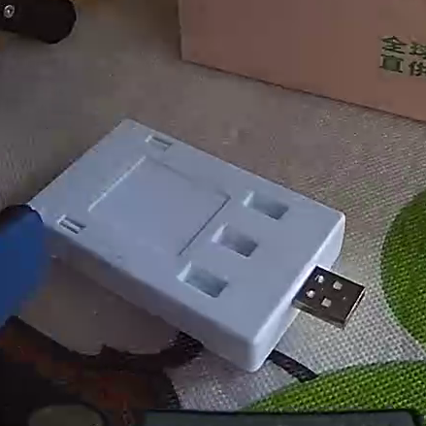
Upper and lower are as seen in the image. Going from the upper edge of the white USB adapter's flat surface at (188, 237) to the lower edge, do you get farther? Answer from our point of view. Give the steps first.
Normal (right, down, forward): x=-0.04, y=-0.66, z=-0.75
Result: No
